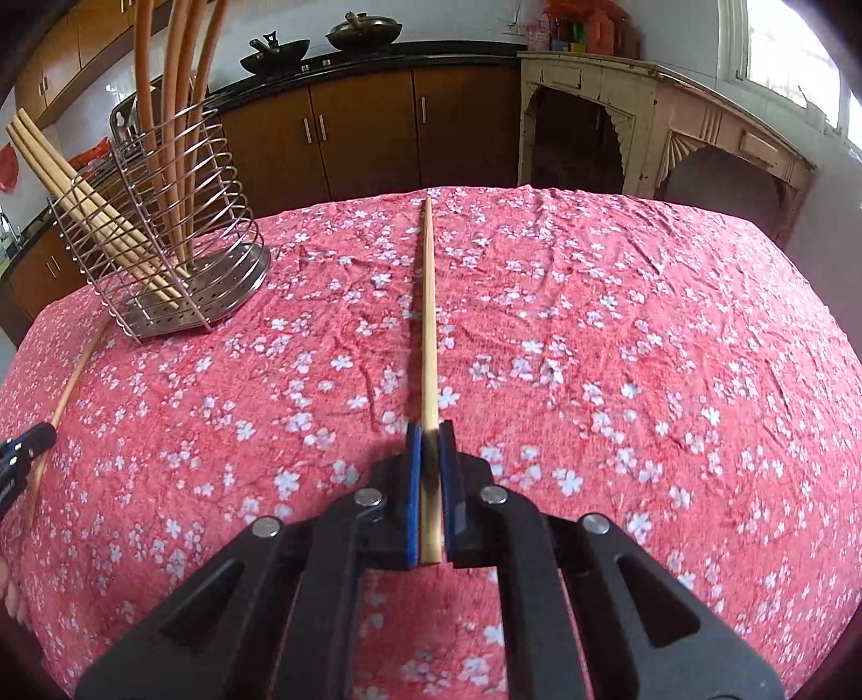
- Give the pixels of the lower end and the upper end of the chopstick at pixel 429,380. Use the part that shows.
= 431,563 and 427,196
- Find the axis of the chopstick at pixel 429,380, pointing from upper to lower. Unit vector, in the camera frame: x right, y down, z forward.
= x=0.01, y=0.77, z=-0.64
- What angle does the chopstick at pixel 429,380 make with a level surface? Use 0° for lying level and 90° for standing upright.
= 0°
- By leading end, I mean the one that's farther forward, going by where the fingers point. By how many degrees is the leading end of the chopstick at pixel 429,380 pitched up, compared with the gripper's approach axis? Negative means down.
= 36
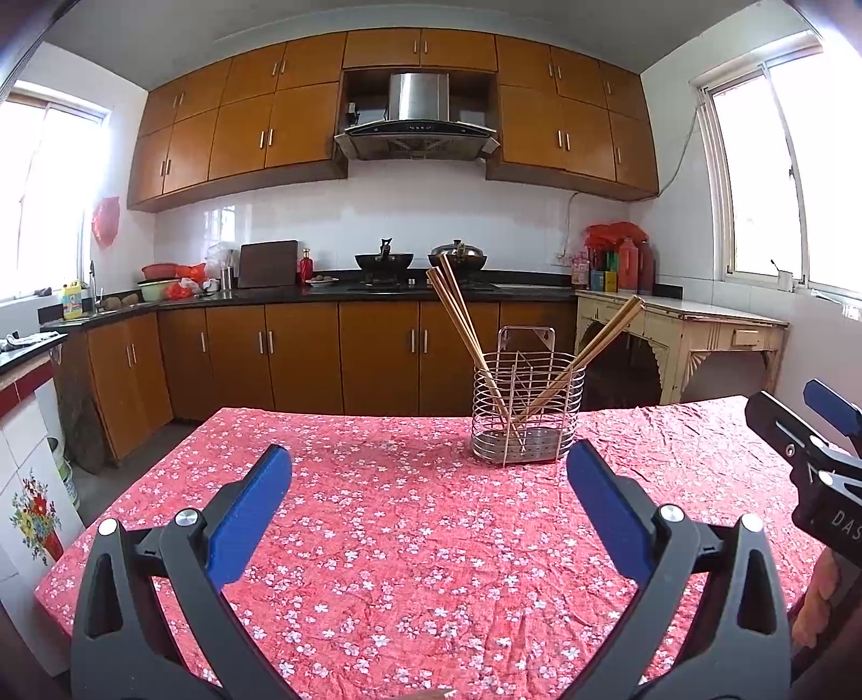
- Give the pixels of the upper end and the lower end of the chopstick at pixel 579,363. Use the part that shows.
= 640,297 and 514,425
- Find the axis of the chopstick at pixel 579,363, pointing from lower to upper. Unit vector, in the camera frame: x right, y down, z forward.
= x=0.56, y=-0.70, z=-0.44
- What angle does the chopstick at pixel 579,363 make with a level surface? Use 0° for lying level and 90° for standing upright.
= 53°
